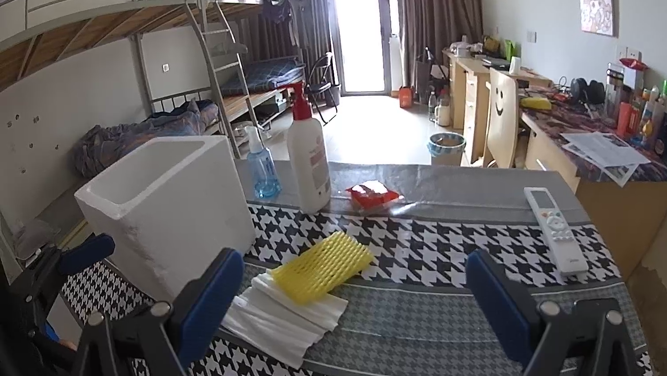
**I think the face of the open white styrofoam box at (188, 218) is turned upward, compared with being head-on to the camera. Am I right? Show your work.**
Normal (right, down, forward): [0.94, 0.08, -0.33]
Result: No

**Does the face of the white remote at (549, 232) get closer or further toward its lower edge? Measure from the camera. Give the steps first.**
Normal (right, down, forward): [-0.16, -0.84, -0.53]
Result: Closer

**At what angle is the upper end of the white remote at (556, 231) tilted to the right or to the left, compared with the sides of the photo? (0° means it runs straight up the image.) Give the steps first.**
Ends: upper (531, 182); lower (576, 281)
Result: 24 degrees left

